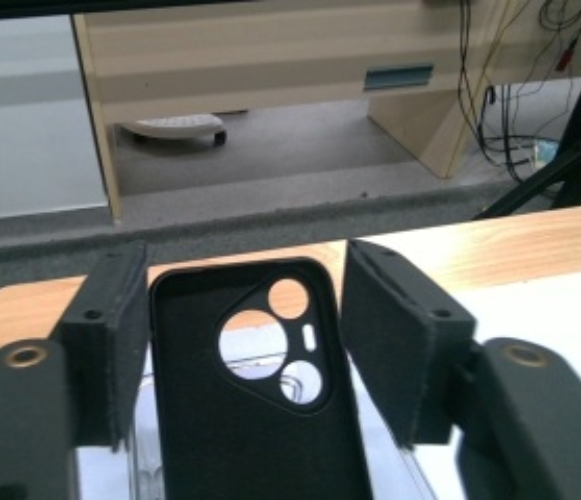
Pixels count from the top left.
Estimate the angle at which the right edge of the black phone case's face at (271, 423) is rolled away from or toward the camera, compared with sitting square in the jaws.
Away by 2 degrees
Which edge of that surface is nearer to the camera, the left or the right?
Left
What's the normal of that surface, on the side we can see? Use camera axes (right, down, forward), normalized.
(0.21, -0.47, -0.86)
